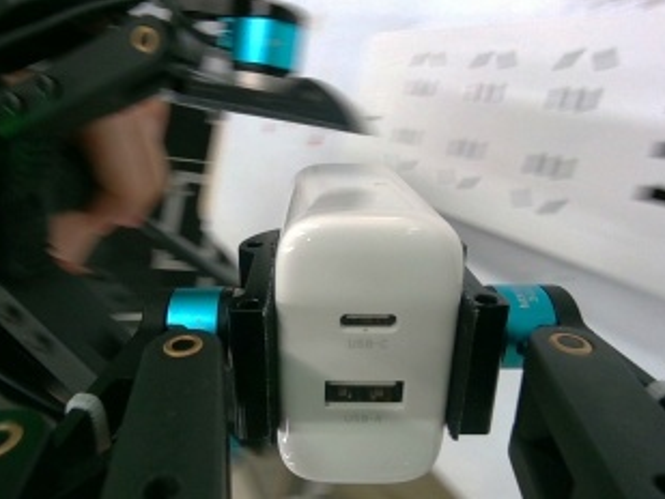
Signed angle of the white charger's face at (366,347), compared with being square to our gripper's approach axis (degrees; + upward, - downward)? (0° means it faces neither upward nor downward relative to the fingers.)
2

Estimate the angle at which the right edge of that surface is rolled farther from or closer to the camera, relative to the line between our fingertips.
2 degrees closer.

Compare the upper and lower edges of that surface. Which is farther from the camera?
Lower.

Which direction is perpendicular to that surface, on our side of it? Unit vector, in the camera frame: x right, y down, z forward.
x=0.03, y=0.29, z=-0.96

